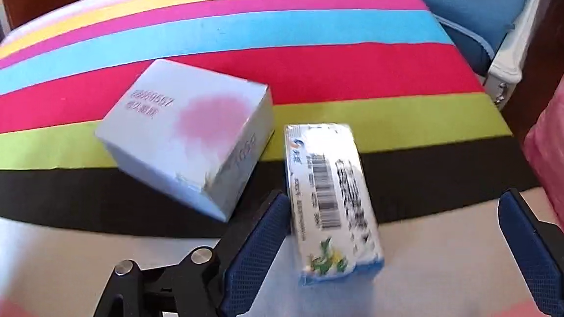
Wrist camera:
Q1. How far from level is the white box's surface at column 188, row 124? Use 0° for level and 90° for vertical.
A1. 2°

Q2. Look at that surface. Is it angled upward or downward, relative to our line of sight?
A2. upward

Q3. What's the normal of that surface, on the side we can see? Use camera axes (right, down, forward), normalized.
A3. (-0.07, -0.57, -0.82)

